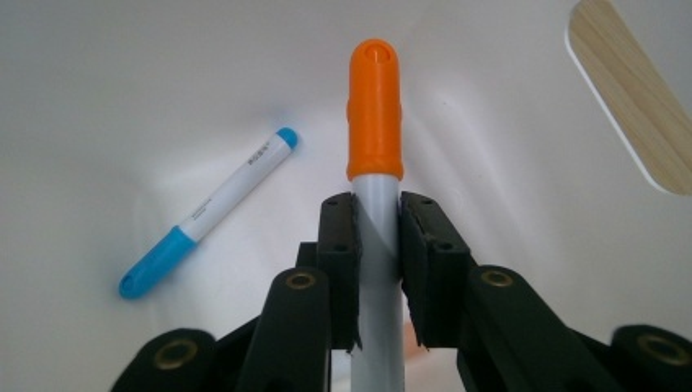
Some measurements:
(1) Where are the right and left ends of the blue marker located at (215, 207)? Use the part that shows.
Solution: (294, 130) and (123, 297)
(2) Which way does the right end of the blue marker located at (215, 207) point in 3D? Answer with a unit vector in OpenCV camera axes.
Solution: [0.65, -0.71, 0.27]
